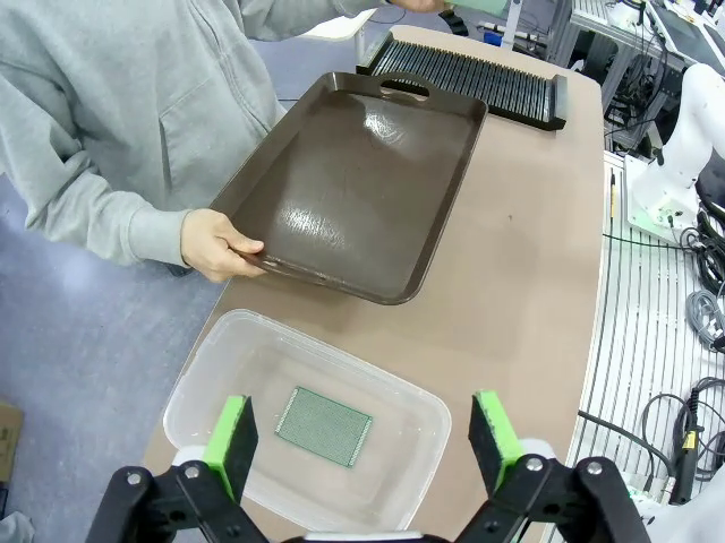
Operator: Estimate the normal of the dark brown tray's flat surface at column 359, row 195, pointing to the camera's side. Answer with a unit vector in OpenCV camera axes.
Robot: [-0.12, -0.49, -0.86]
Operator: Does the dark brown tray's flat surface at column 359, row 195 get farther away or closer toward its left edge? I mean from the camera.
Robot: farther away
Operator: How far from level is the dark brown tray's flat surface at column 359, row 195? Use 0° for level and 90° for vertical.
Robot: 7°
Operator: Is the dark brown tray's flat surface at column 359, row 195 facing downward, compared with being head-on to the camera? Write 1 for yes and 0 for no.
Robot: 0
